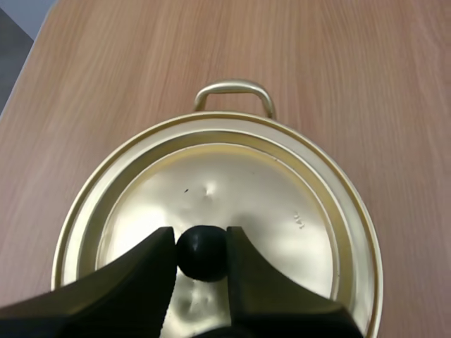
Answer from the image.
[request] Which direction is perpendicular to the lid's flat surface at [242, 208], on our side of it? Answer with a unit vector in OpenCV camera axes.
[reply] (-0.13, -0.31, -0.94)
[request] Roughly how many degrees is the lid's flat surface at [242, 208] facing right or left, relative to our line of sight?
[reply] 4 degrees left
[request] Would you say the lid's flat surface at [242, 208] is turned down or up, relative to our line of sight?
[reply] up
